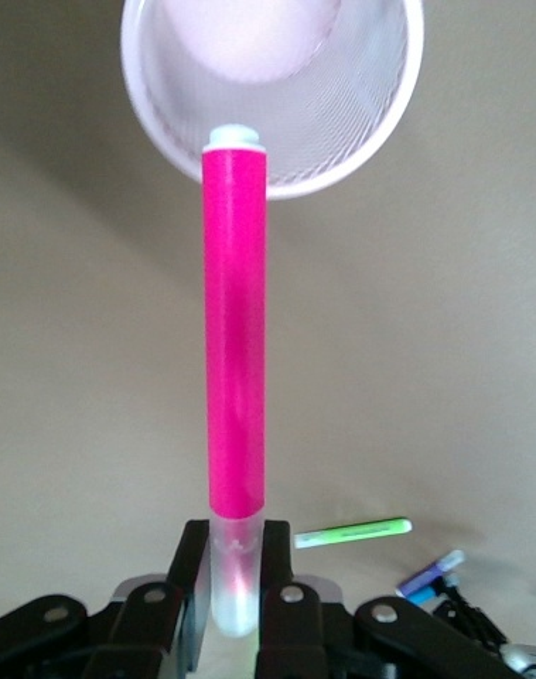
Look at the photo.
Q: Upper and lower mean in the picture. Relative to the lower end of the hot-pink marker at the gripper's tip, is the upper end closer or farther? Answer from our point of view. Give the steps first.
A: Ends: upper (237,125); lower (232,636)
Axis, lower to upper (right, down, forward): x=0.03, y=-0.96, z=-0.27
Result: closer
